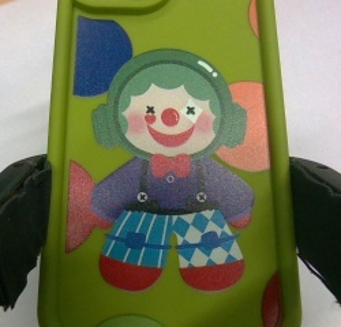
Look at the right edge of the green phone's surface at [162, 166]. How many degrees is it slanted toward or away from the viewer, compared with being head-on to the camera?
away from the viewer by 5°

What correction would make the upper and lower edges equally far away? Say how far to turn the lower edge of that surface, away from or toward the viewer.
turn it away from the viewer by 9°

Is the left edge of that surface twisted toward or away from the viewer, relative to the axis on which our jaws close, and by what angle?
0°

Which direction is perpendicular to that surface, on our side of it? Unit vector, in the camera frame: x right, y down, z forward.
(0.10, -0.17, -0.98)

